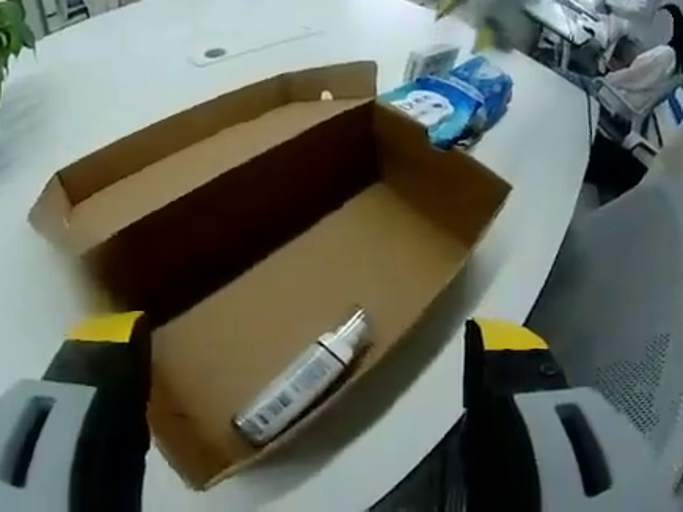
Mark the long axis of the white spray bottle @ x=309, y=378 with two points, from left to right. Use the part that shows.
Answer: x=244, y=436 and x=369, y=315
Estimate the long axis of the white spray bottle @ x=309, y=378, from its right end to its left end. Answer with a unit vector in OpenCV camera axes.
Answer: x=-0.62, y=0.59, z=-0.52
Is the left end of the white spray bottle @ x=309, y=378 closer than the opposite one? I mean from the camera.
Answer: yes
